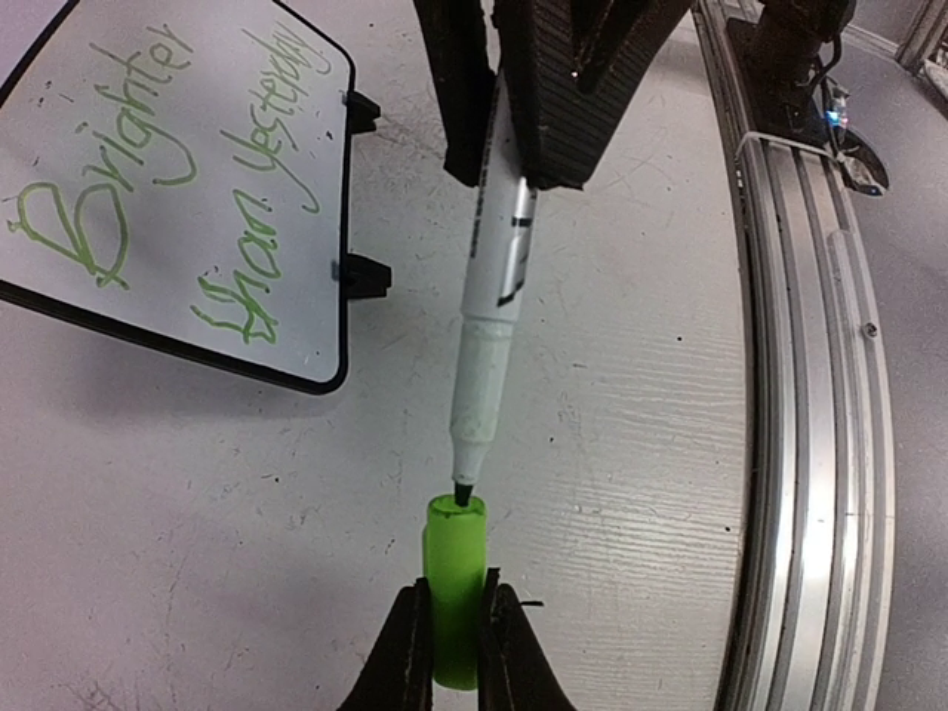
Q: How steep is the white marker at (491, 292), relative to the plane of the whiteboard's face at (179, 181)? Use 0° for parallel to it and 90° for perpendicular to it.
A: 29 degrees
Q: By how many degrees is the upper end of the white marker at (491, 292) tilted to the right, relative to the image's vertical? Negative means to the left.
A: 6
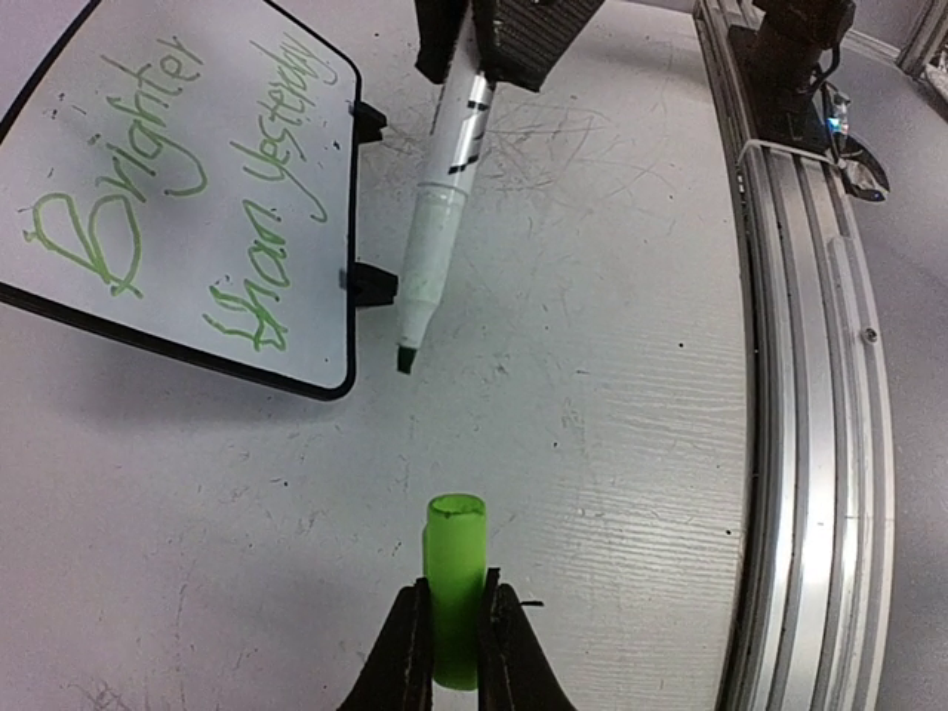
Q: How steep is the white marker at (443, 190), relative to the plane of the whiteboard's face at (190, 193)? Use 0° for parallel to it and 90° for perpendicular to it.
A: 33 degrees
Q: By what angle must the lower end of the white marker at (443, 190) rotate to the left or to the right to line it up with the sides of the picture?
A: turn it 13 degrees to the right
